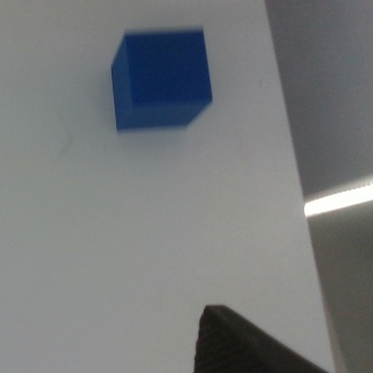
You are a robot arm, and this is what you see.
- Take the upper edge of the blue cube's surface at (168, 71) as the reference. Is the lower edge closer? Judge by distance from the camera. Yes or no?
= yes
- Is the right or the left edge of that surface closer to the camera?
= the left edge
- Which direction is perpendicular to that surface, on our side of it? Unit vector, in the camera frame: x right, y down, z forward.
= [0.23, -0.21, -0.95]
